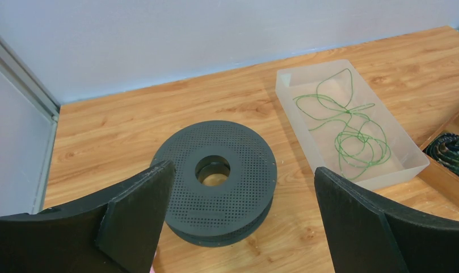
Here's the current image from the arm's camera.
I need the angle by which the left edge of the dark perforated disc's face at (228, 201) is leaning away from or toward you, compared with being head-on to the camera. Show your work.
Normal (right, down, forward): [-0.06, -0.61, -0.79]
Result: away by 4 deg

